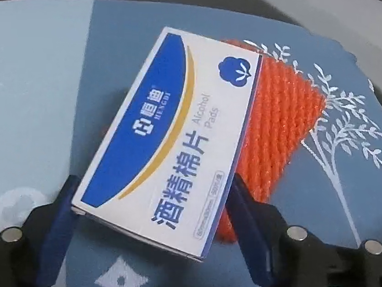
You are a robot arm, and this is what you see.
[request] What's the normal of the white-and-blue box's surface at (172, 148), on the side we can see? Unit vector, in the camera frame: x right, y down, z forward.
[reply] [0.08, -0.44, -0.90]
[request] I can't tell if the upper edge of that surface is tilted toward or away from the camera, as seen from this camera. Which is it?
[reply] Away
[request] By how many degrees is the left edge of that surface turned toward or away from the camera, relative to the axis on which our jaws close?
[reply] Away by 3°
